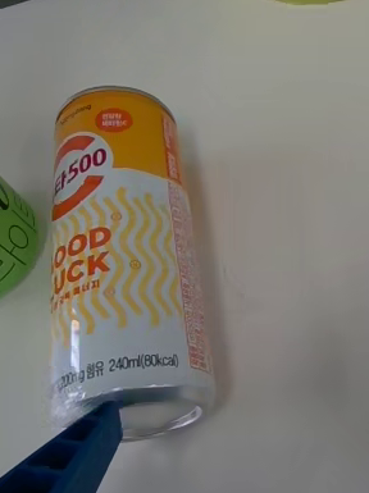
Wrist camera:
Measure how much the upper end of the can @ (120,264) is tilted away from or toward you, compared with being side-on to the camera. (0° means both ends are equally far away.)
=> away from me by 35°
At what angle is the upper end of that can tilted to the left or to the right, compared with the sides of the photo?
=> to the left by 5°
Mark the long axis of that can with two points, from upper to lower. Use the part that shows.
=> (104,87) and (137,438)
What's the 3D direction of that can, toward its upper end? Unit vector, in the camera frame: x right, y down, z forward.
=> [-0.13, -0.84, 0.53]
